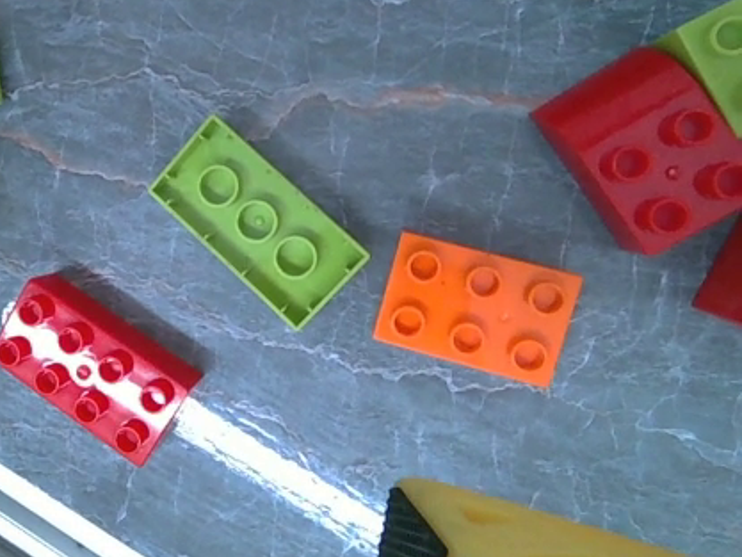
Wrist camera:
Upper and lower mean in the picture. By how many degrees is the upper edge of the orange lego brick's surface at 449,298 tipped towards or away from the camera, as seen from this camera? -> 6° towards the camera
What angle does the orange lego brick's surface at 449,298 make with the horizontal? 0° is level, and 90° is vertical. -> 2°
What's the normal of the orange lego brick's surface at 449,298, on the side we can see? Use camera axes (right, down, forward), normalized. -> x=-0.01, y=0.07, z=-1.00
